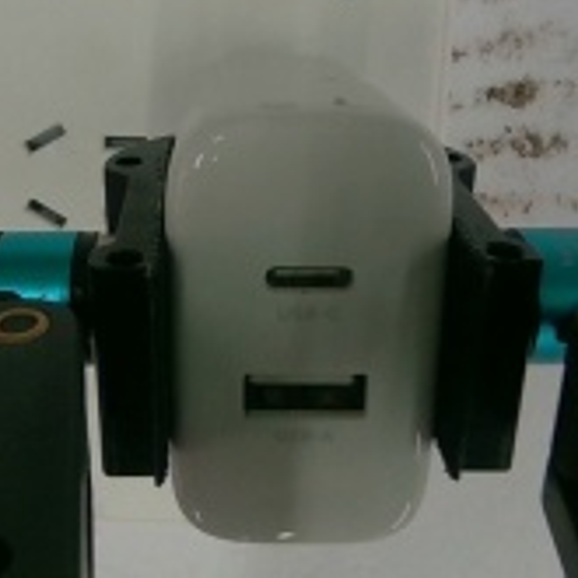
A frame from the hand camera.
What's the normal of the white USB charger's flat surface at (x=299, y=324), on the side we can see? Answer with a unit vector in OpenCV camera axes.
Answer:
(0.11, 0.38, -0.92)
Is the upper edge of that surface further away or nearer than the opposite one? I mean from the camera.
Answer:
Nearer.
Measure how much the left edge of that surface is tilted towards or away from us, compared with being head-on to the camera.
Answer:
Towards by 8°.
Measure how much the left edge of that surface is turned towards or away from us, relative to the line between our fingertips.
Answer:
0°.
